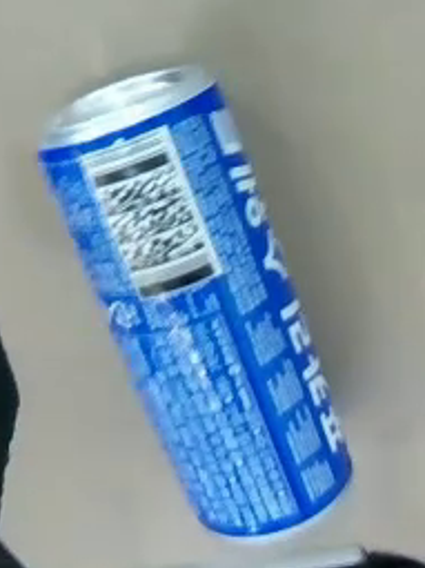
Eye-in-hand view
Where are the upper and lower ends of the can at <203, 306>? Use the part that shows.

<120, 81> and <290, 531>

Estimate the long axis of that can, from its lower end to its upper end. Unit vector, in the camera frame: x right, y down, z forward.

x=-0.32, y=-0.88, z=-0.35

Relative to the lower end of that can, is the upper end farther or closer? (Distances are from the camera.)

Closer.

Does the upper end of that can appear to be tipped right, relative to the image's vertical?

No.

